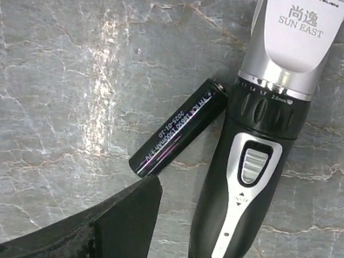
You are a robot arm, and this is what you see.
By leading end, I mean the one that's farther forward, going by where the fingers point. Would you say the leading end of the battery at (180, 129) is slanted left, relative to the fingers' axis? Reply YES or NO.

NO

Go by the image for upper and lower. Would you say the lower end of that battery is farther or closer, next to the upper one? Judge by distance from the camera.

farther

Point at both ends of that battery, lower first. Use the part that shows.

(137, 175) and (222, 85)

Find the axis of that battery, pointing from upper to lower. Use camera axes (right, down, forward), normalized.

(-0.66, 0.71, 0.24)

